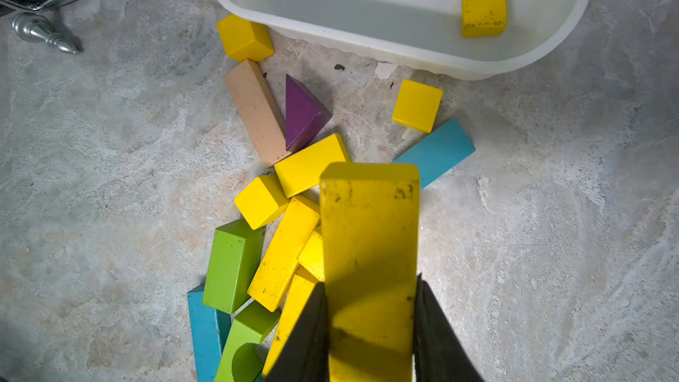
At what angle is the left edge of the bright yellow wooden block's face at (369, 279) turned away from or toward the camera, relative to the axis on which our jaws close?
3 deg away from the camera

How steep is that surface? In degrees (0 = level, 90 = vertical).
13 deg

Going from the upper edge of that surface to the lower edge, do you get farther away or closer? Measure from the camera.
farther away

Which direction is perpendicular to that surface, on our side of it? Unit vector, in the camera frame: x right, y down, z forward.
[-0.16, 0.32, -0.93]

